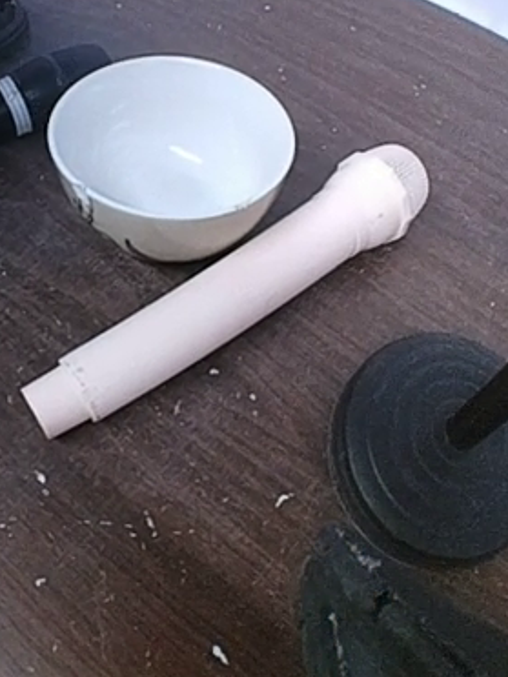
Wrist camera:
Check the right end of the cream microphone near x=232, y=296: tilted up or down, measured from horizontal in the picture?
up
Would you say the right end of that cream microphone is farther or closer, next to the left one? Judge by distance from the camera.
farther
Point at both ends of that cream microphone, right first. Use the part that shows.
x=421, y=163 and x=35, y=416
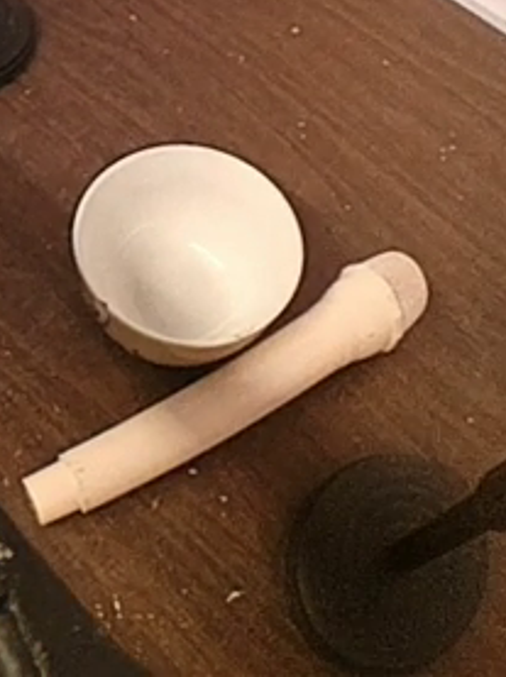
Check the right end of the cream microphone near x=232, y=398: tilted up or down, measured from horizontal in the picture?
up
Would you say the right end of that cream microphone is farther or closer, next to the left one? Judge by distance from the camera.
farther
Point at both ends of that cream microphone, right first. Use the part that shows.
x=421, y=271 and x=32, y=503
